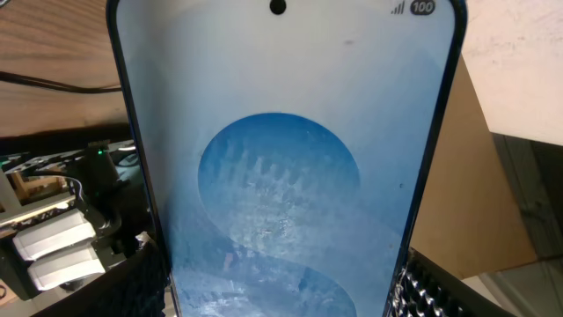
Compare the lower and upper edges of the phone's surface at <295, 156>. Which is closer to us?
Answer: the upper edge
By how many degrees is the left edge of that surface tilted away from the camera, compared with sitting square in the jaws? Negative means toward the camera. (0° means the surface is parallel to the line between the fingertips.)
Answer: 4
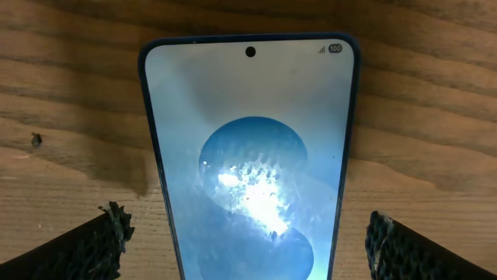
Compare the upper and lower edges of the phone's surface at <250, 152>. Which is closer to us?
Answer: the upper edge
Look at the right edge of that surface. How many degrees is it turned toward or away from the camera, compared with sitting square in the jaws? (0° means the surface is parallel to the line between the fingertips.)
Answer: 3 degrees away from the camera
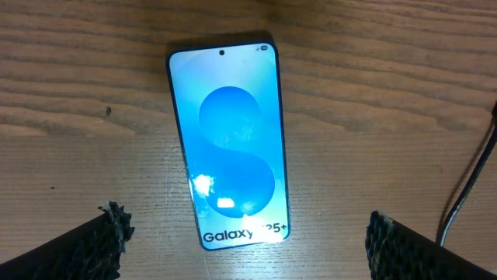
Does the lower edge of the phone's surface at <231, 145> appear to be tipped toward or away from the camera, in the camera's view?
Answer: away from the camera
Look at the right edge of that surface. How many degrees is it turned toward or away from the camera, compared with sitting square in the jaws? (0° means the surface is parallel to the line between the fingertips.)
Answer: 5 degrees away from the camera
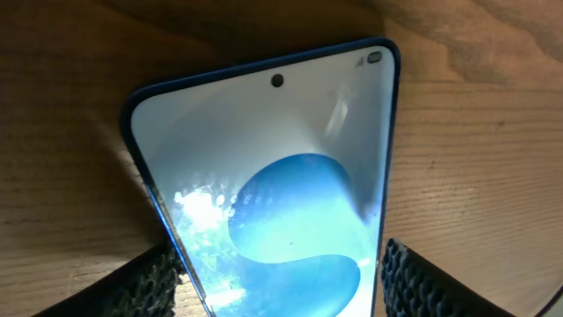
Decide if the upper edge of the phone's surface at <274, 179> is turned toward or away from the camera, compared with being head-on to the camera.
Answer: toward the camera
